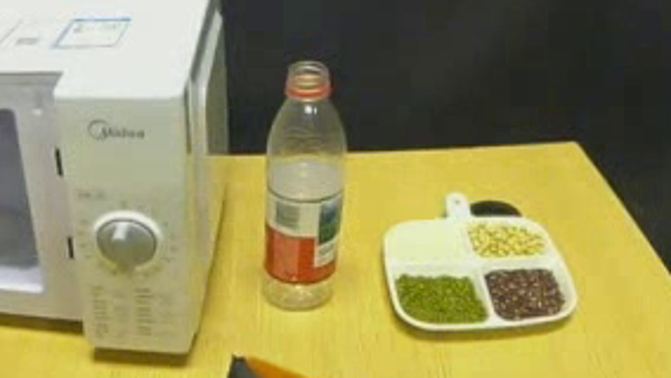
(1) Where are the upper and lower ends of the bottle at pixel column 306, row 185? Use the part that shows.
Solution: column 310, row 60 and column 295, row 310
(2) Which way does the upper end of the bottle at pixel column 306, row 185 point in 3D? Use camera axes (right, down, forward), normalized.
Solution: (0.05, -0.91, -0.42)
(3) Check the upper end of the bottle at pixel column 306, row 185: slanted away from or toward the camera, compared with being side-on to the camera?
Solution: Toward.
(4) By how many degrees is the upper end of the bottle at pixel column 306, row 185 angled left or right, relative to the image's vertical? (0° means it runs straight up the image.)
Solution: 3° right.
